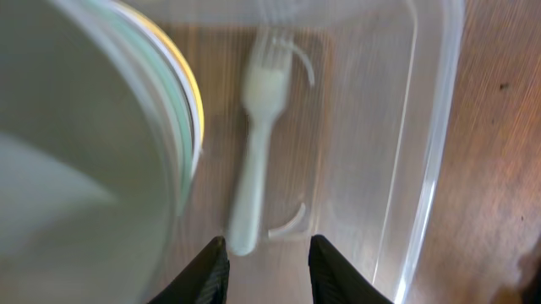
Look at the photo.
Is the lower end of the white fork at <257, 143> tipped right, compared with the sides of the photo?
no
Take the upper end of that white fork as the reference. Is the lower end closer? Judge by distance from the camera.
no
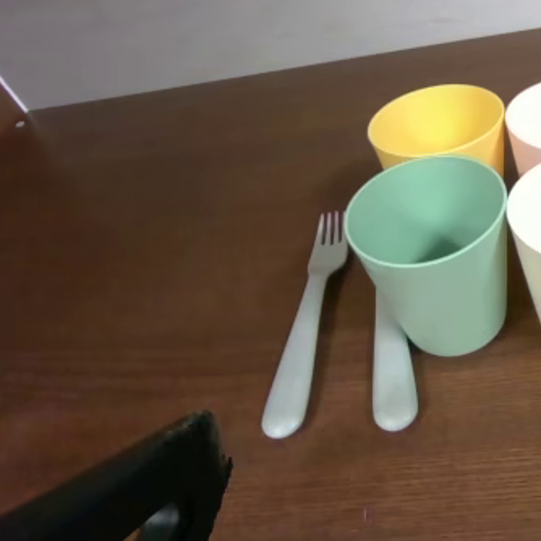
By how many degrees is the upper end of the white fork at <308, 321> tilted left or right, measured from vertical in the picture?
right by 15 degrees
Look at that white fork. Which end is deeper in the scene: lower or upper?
upper
